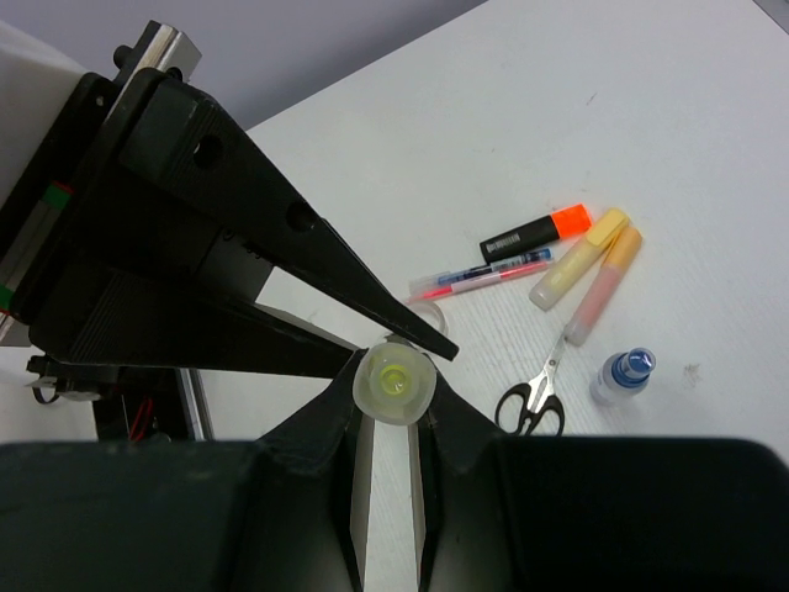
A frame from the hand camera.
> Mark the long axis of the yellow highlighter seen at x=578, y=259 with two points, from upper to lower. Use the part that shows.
x=622, y=212 and x=536, y=304
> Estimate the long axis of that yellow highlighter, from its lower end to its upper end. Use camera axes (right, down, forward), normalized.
[0.68, -0.73, -0.05]
